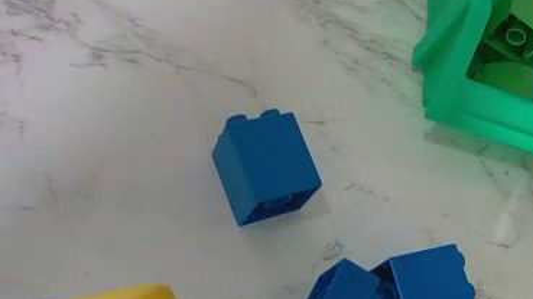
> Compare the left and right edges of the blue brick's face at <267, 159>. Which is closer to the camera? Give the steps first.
Normal (right, down, forward): [0.25, -0.44, -0.86]
Result: left
